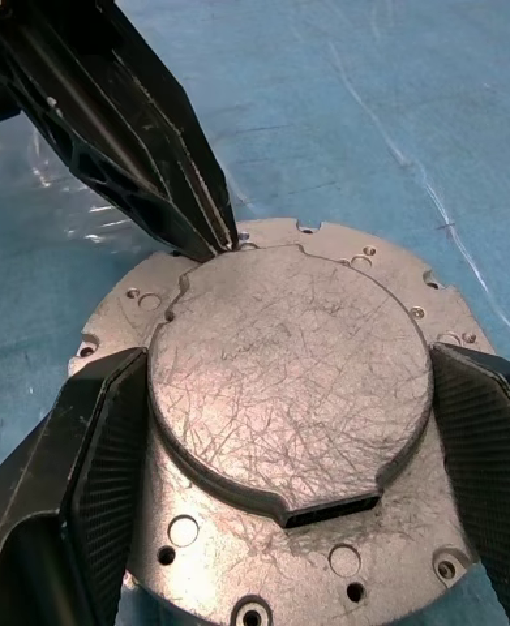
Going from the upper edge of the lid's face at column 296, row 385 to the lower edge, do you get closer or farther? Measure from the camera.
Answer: Closer.
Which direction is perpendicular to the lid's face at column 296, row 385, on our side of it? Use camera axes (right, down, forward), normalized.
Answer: x=0.02, y=-0.61, z=-0.79
